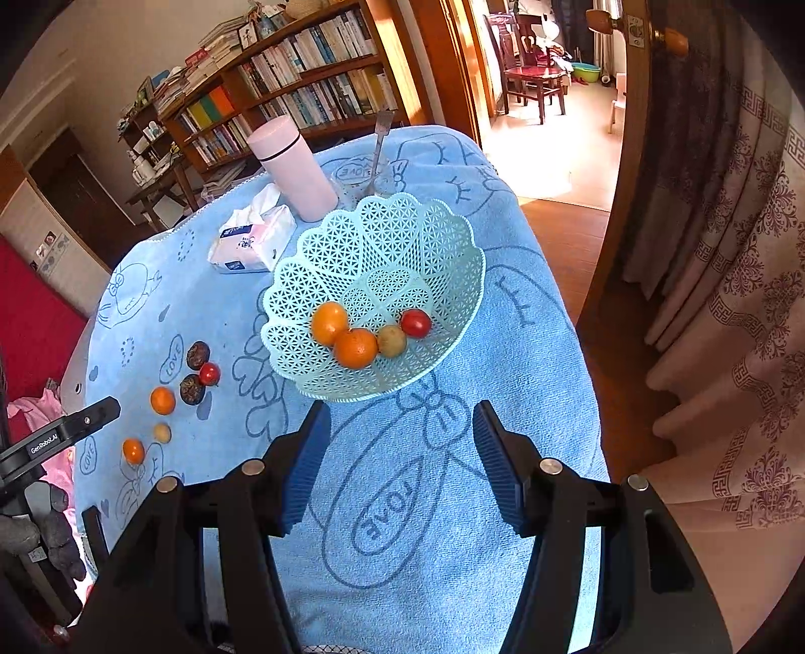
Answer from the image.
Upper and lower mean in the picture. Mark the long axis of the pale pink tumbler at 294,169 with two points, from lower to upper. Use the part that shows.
324,217 and 265,123

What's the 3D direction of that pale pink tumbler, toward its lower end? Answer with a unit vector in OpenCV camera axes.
(0.25, 0.43, 0.87)

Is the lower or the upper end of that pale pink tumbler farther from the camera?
the lower end

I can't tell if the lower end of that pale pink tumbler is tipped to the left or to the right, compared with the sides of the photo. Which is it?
to the right

